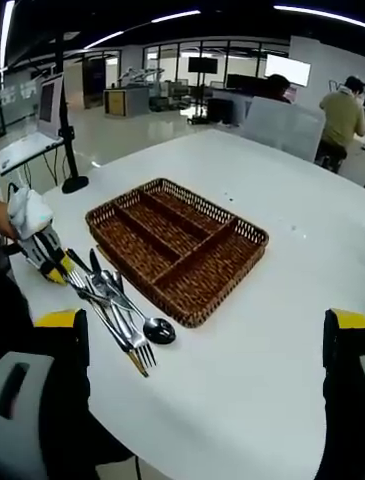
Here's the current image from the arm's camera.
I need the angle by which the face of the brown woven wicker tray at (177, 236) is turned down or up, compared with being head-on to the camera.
up by 45 degrees
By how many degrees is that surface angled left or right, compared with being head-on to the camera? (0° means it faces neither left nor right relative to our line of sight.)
left by 2 degrees
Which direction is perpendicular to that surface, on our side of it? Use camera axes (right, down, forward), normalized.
[0.00, -0.69, -0.72]
